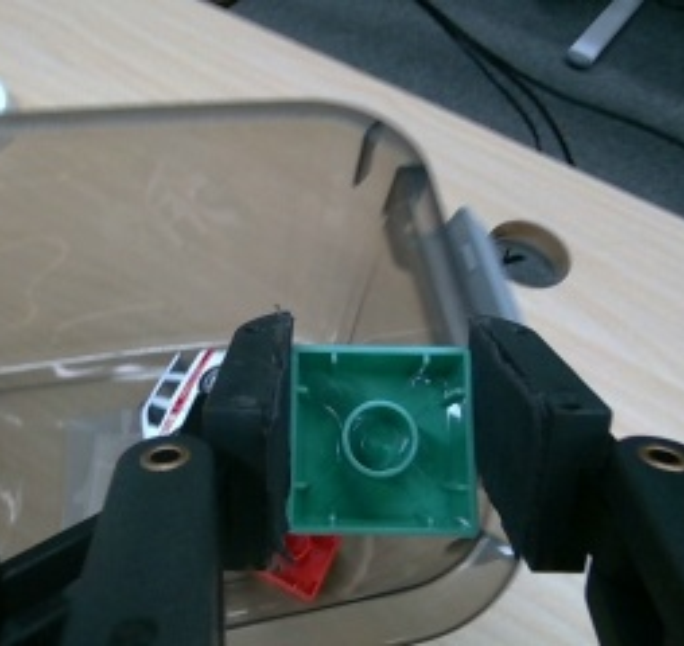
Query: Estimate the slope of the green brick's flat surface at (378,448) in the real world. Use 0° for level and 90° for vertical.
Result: 21°
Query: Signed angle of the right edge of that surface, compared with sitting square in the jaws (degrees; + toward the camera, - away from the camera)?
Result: 5
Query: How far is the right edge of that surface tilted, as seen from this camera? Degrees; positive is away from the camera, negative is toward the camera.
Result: 0
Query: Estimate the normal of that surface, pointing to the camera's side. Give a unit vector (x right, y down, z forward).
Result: [-0.06, -0.22, -0.97]
